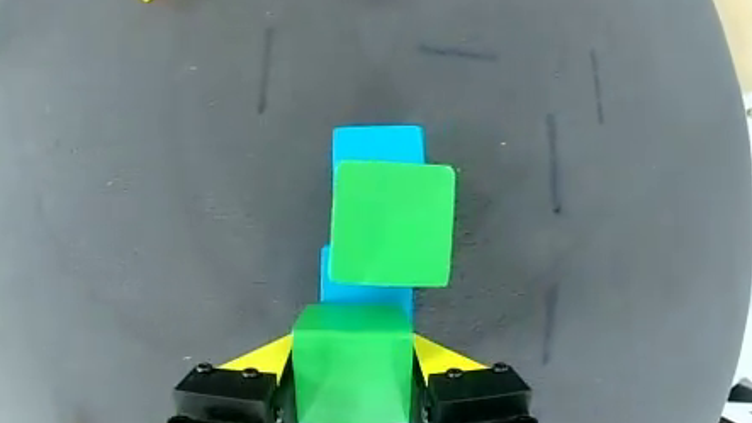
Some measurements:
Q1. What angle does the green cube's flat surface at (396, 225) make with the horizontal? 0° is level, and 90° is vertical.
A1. 3 degrees

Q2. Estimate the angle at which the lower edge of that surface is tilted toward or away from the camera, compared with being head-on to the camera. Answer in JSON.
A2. {"direction": "away", "degrees": 3}

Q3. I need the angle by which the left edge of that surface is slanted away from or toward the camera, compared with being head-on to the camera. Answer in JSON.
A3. {"direction": "toward", "degrees": 4}

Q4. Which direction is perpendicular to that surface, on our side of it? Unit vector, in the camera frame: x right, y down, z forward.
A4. (0.02, 0.02, -1.00)

